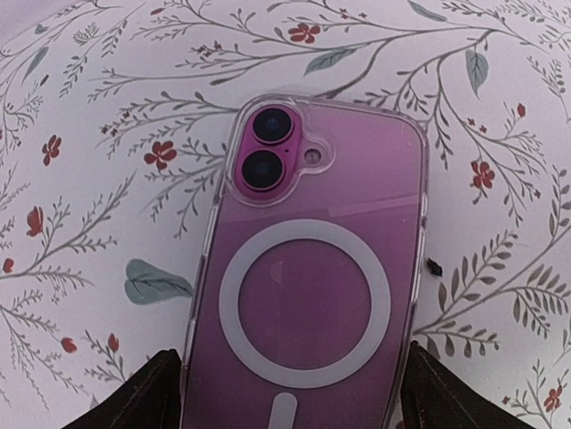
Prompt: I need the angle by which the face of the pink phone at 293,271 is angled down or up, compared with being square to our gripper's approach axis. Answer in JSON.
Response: {"direction": "up", "degrees": 38}

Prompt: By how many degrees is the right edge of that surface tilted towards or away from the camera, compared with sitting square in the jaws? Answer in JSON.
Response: {"direction": "towards", "degrees": 2}

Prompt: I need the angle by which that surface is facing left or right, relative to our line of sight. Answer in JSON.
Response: {"direction": "left", "degrees": 1}

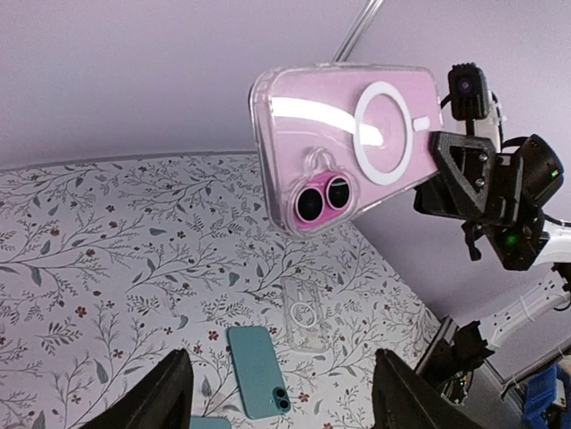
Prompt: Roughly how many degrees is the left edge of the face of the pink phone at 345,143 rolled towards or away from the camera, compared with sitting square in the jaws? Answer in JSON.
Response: {"direction": "towards", "degrees": 34}

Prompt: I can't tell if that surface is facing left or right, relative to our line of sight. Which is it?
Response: right

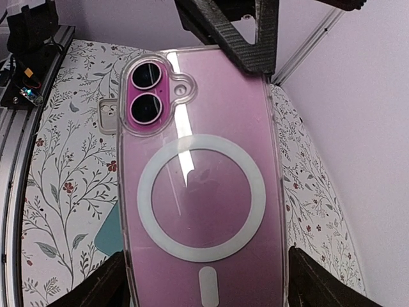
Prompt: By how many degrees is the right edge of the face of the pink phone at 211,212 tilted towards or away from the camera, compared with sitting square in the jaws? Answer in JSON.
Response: {"direction": "away", "degrees": 4}

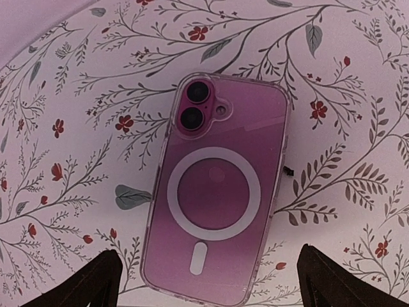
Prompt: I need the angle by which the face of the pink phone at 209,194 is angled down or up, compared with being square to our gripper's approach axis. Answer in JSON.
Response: {"direction": "up", "degrees": 31}

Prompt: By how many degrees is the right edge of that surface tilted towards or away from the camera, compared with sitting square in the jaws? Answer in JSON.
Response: {"direction": "towards", "degrees": 9}

